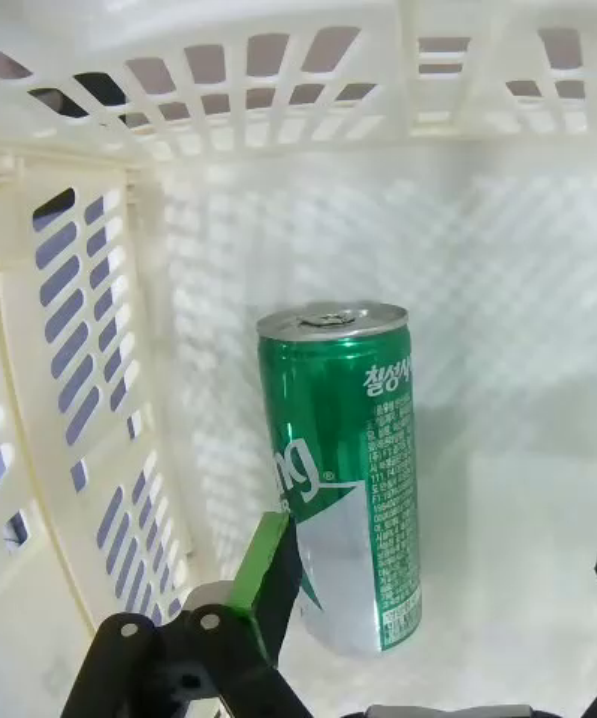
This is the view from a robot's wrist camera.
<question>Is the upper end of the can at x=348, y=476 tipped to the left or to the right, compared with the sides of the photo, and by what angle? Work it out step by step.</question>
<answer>Ends: upper x=332, y=301; lower x=369, y=651
Result: Left by 6 deg</answer>
